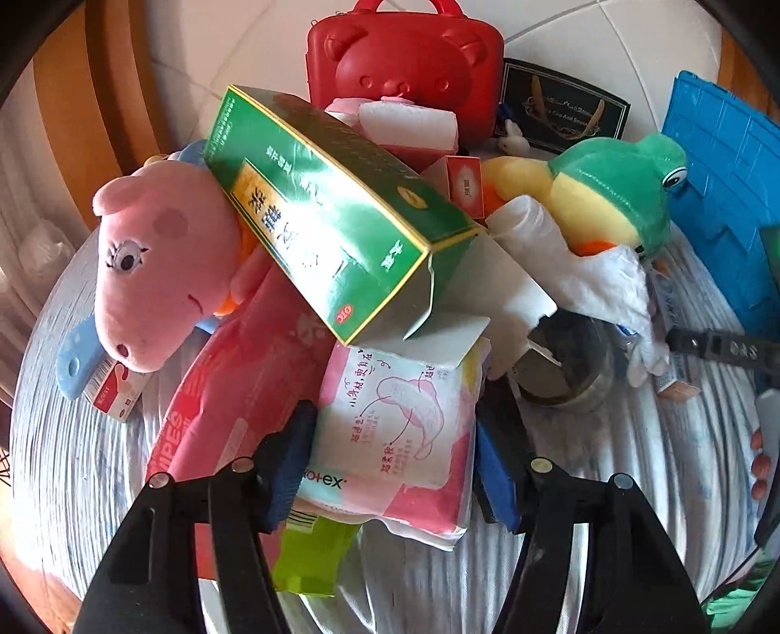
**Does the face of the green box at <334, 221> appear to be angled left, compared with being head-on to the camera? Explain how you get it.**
Normal (right, down, forward): [-0.47, 0.23, -0.85]
Result: yes

